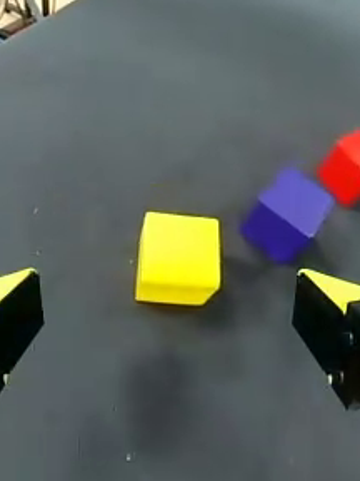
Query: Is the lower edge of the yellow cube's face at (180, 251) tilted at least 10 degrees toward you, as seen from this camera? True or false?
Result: true
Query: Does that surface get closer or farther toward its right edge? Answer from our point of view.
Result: farther
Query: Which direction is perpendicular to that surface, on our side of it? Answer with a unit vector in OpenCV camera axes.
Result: x=0.17, y=-0.40, z=-0.90
